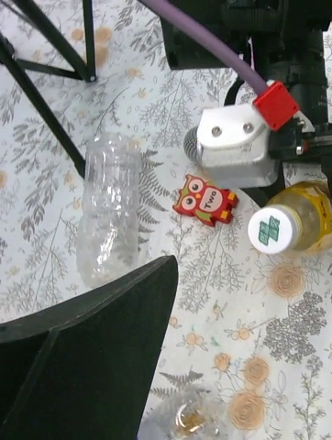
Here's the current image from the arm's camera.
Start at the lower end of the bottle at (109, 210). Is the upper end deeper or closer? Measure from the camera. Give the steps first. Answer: Ends: upper (116, 134); lower (103, 287)
Axis, lower to upper (right, down, forward): (0.05, -0.99, 0.16)
Result: deeper
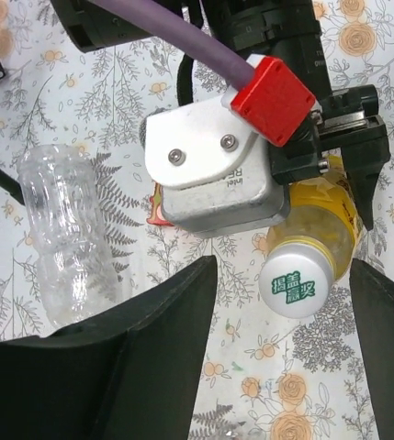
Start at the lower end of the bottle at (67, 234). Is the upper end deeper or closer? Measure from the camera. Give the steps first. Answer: Ends: upper (50, 145); lower (84, 320)
Axis, lower to upper (right, down, forward): (-0.21, -0.97, 0.14)
Result: deeper
